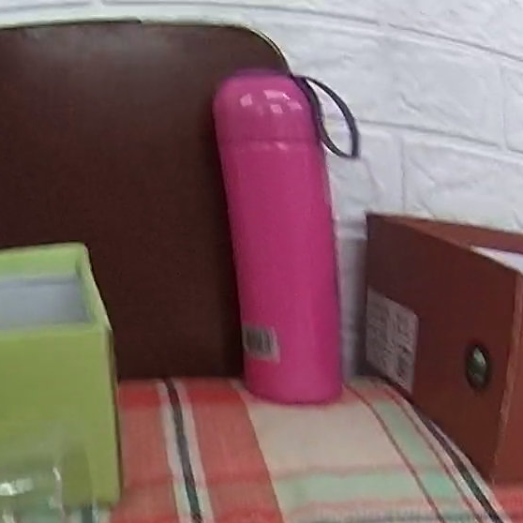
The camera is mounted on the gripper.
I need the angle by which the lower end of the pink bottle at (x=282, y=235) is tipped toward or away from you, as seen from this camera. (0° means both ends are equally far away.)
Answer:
Away from me by 5°
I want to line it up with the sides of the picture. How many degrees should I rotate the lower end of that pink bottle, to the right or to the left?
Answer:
Turn it to the left by 6°
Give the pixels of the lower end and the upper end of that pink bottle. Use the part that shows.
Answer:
(x=291, y=403) and (x=259, y=71)
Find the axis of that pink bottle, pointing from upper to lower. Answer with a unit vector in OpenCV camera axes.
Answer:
x=0.04, y=0.99, z=0.11
